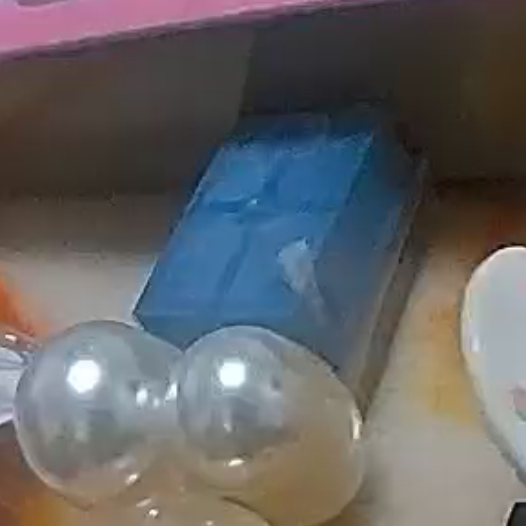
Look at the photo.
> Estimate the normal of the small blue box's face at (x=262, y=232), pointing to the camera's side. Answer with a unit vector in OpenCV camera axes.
(-0.43, -0.64, -0.64)
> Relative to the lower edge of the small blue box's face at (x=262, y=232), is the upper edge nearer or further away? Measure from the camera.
further away
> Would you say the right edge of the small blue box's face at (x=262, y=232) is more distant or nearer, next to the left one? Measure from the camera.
nearer
